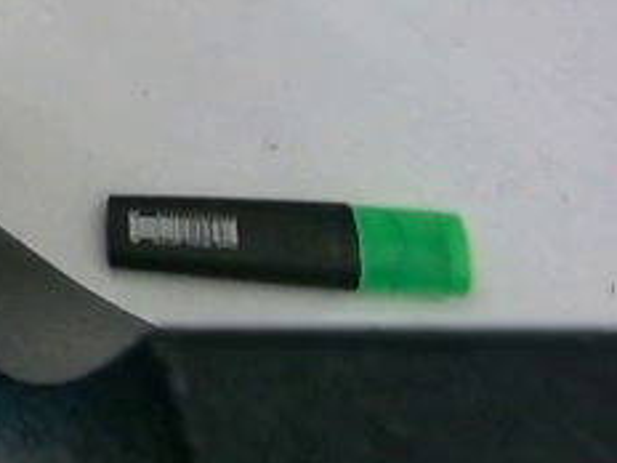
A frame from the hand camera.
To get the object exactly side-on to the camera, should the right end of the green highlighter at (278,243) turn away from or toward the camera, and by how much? Turn it 14 degrees toward the camera.
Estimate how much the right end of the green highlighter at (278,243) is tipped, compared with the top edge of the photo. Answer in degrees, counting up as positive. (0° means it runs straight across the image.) -5
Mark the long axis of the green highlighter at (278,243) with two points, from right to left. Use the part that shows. (472,258) and (107,229)
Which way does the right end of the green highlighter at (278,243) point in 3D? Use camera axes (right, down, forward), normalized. [0.96, 0.04, 0.26]
